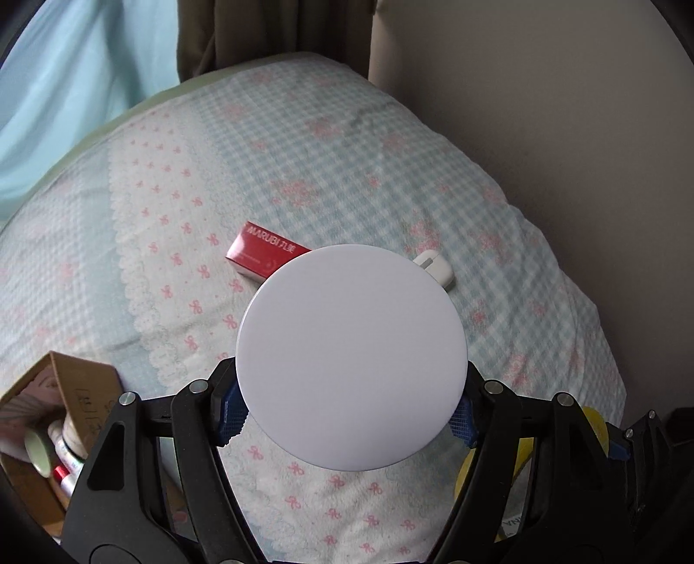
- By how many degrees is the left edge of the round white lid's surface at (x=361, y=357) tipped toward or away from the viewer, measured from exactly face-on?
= toward the viewer by 7°
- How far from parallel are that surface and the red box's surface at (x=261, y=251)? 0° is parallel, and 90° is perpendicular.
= 4°
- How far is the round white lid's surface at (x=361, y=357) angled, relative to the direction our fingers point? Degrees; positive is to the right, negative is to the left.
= 4
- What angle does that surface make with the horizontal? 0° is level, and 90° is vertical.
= 7°
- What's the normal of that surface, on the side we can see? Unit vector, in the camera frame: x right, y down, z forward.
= x=0.06, y=-0.22, z=-0.97
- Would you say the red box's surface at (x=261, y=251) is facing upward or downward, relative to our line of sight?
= upward
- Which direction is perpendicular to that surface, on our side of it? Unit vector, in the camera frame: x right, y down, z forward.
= x=0.12, y=-0.27, z=-0.96
